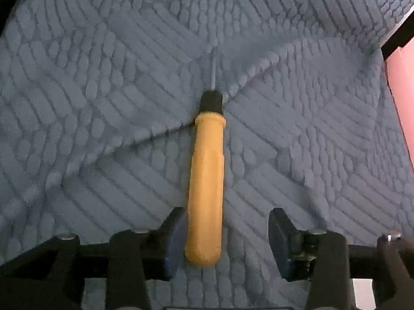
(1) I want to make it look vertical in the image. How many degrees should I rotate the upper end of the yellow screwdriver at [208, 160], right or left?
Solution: Turn it 3 deg left
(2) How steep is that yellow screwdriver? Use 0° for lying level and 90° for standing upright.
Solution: 6 deg
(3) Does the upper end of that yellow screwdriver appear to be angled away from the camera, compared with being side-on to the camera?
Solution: Yes
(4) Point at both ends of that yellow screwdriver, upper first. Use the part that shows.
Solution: [213, 54] and [204, 266]
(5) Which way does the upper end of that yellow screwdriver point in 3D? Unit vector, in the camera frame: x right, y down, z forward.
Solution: x=0.04, y=-0.82, z=0.56
